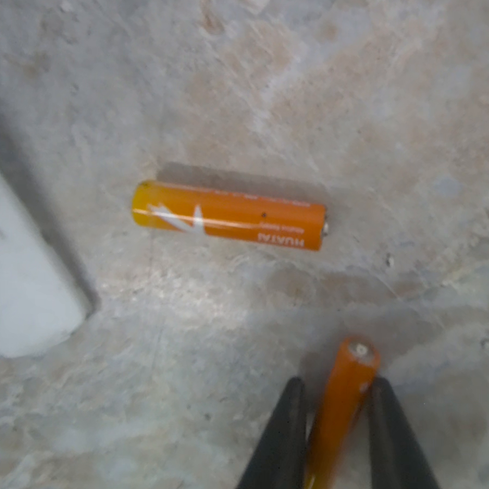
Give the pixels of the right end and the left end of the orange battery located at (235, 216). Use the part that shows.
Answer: (326, 229) and (131, 201)
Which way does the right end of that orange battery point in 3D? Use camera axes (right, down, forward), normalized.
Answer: (0.96, 0.15, -0.22)
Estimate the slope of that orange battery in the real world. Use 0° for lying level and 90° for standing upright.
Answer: 0 degrees
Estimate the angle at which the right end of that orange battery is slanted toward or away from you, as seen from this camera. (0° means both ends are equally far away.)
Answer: Toward by 16 degrees
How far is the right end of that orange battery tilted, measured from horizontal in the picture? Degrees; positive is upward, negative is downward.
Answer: -8
